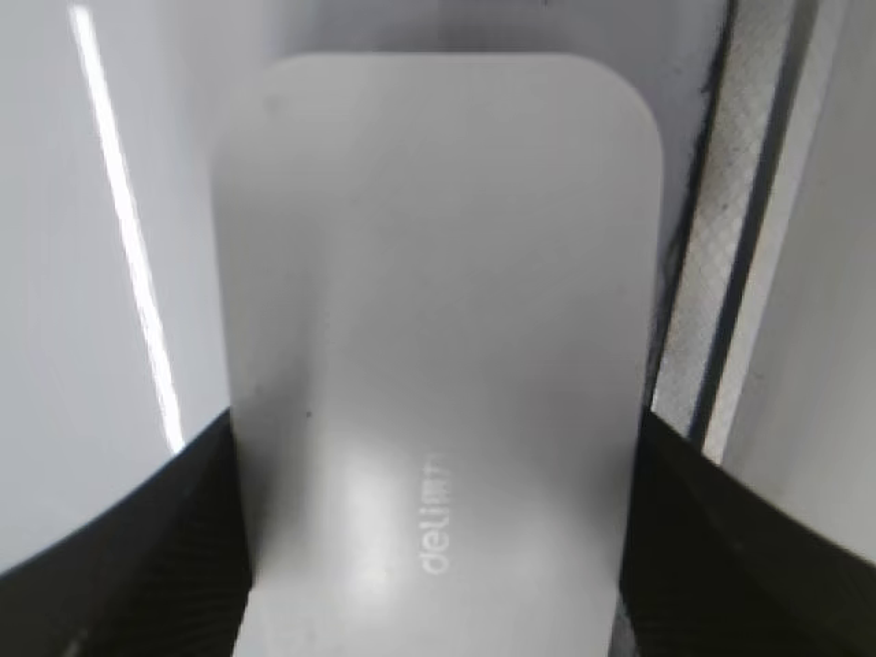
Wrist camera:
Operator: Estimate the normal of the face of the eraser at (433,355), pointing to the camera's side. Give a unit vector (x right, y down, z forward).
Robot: [0.00, 0.28, -0.96]
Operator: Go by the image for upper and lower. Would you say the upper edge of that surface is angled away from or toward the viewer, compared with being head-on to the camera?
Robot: Toward
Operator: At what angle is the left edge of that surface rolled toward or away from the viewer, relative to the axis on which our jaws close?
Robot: Away by 1 deg
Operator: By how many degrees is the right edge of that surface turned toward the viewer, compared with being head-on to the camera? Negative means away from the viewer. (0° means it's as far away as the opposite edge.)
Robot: 0
